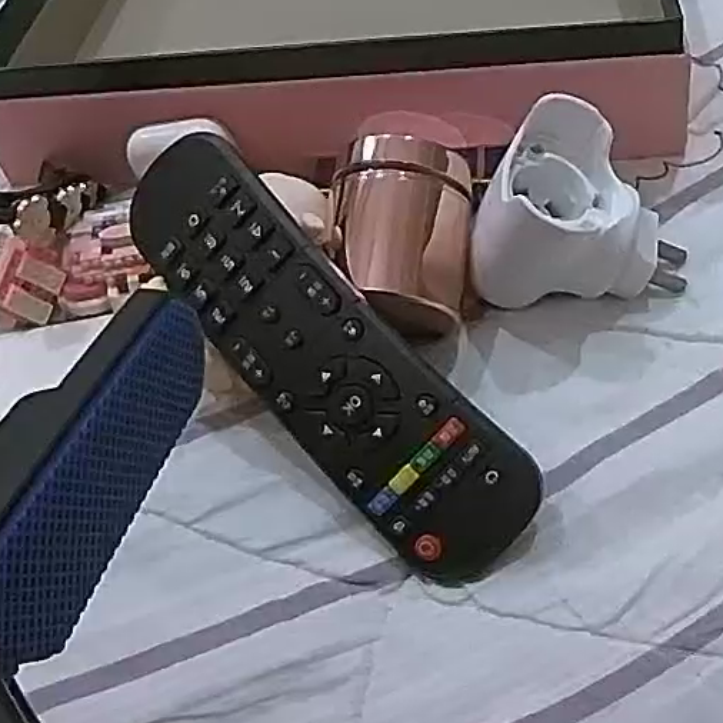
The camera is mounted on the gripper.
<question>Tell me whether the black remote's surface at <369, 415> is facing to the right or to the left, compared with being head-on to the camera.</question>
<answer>Left</answer>
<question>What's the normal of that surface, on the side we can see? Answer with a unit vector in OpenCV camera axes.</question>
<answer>x=-0.37, y=-0.01, z=-0.93</answer>
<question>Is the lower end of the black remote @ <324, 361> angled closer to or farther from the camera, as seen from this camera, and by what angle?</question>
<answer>Closer by 19 degrees</answer>
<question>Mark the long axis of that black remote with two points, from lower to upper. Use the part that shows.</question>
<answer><509, 553> and <157, 152></answer>
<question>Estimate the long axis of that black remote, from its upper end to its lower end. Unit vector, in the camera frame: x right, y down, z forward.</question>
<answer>x=0.64, y=0.72, z=-0.27</answer>
